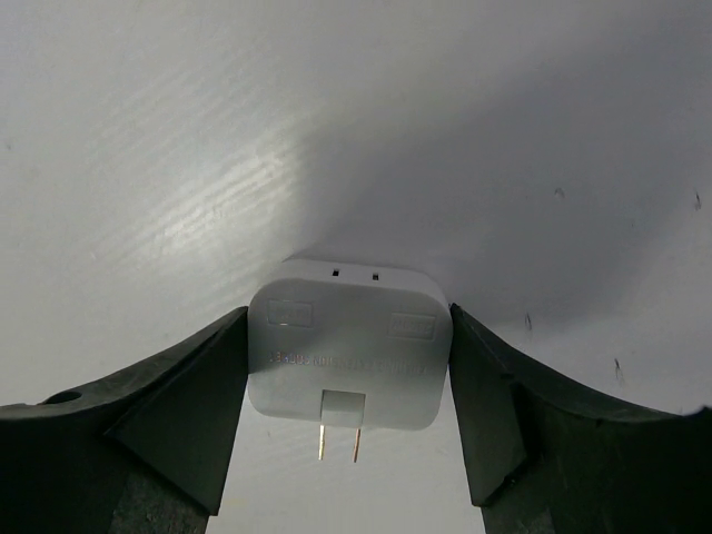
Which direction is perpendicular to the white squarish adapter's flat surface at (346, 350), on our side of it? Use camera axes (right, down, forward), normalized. (-0.05, 0.34, -0.94)
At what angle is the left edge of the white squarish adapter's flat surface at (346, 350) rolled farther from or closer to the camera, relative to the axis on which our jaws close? 1° farther from the camera.
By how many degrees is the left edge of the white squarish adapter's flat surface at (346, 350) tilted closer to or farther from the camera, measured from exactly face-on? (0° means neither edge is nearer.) 4° farther from the camera.
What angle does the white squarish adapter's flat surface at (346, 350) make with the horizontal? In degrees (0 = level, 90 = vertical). 4°.
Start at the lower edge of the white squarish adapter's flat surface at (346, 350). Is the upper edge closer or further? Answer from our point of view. Closer.
